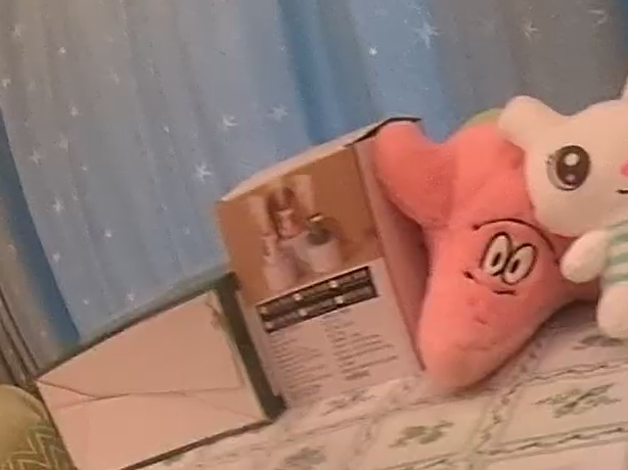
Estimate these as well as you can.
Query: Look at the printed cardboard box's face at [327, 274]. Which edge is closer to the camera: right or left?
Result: right
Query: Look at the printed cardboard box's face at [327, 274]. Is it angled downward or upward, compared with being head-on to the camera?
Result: down
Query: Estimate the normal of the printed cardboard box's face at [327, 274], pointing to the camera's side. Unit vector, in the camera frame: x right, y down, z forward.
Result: [-0.46, 0.26, -0.85]
